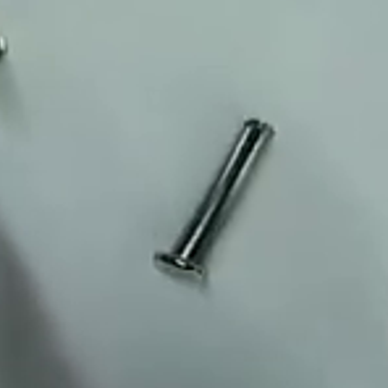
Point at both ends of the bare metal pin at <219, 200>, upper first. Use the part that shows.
<259, 120> and <175, 276>
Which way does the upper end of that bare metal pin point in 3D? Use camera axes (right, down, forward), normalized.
[0.44, -0.86, 0.26]
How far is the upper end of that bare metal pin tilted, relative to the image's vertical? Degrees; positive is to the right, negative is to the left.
28
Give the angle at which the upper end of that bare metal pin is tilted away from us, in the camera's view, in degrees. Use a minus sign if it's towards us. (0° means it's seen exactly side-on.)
16
